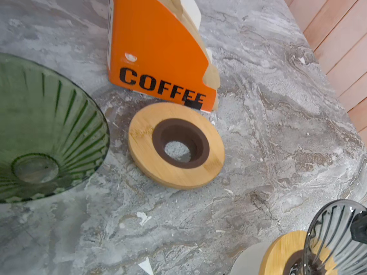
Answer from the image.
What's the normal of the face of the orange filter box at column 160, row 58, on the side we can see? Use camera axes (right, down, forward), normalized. x=-0.01, y=0.83, z=-0.56
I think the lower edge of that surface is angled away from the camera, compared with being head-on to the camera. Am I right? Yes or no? Yes.
